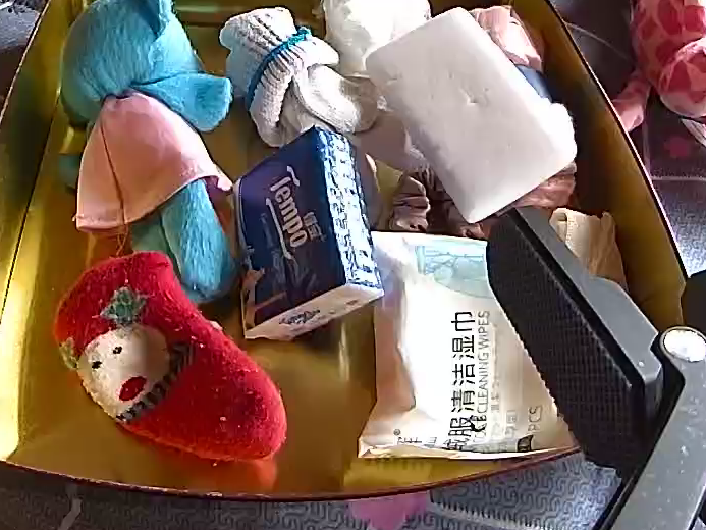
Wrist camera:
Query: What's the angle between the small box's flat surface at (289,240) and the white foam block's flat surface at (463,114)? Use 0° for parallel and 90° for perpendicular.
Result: 29°
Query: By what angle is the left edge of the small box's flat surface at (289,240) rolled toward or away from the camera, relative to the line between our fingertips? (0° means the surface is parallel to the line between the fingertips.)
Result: Away from the camera by 45°
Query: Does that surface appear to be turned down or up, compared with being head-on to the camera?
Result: Up
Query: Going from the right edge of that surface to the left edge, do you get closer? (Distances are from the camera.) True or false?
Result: False
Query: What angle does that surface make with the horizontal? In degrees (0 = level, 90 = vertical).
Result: 46°
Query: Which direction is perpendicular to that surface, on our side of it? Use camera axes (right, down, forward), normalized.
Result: (-0.56, -0.20, -0.80)
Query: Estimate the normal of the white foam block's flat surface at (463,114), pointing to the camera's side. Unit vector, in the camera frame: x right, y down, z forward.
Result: (-0.09, -0.28, -0.95)
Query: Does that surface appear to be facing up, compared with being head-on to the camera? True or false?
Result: True
